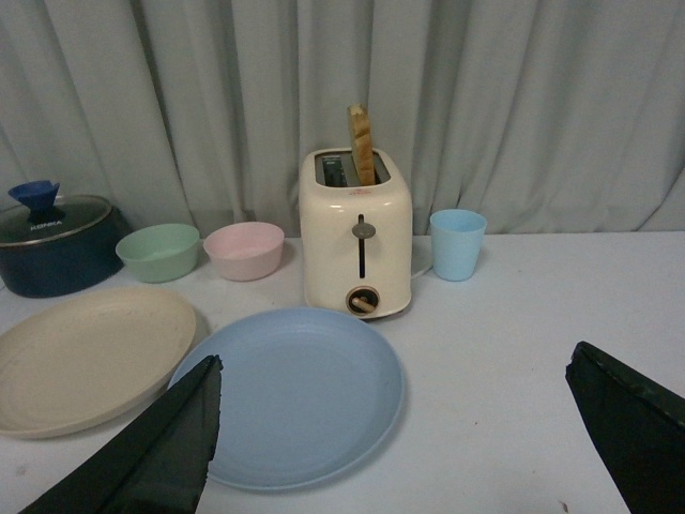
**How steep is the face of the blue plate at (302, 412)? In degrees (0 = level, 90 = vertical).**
1 degree

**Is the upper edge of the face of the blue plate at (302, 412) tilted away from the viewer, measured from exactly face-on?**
Yep

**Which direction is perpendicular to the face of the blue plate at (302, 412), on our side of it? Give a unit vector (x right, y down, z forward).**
(-0.03, -0.87, -0.50)

